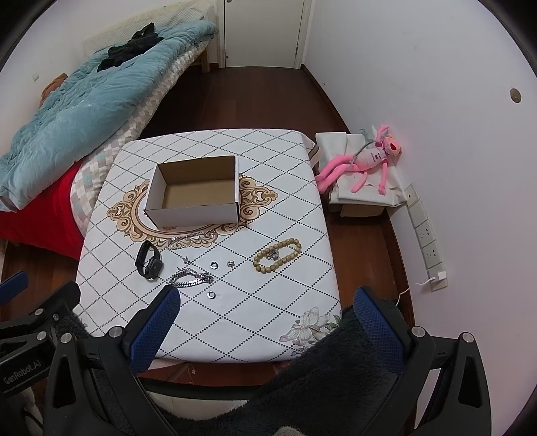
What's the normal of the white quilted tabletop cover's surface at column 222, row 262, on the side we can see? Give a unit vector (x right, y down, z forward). x=0.07, y=-0.50, z=-0.86
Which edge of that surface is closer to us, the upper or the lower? the lower edge
